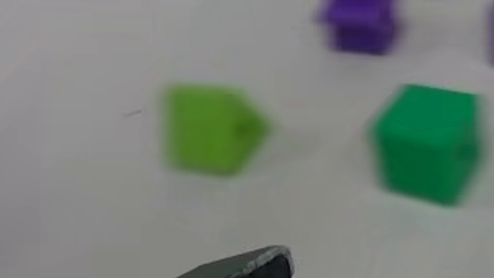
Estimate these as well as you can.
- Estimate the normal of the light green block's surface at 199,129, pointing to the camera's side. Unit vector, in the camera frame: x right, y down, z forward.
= (-0.45, 0.40, -0.80)
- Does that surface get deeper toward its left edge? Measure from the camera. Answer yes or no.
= Yes
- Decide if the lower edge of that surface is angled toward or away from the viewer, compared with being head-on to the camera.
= Away from the viewer
